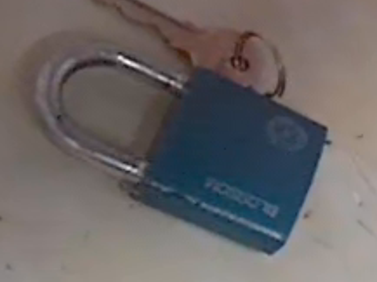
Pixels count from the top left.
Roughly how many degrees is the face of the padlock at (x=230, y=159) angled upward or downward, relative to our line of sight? Up by 25°
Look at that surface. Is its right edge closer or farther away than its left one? Farther away
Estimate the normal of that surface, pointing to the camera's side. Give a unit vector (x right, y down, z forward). (0.32, -0.41, -0.86)
